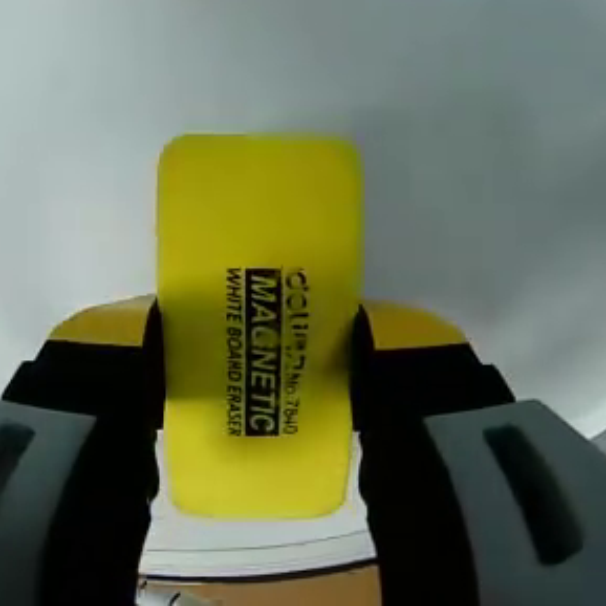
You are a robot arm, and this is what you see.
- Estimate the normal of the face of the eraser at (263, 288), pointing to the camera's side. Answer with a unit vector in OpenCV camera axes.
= (0.13, 0.15, -0.98)
